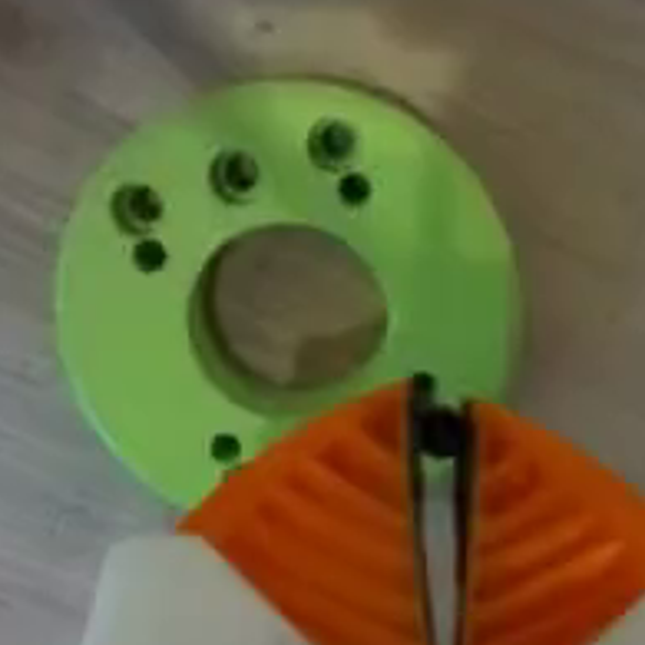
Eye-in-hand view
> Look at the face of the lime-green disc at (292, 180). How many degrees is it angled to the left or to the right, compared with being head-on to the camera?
left by 4°
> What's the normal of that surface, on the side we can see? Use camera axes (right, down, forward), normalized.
x=-0.05, y=0.24, z=-0.97
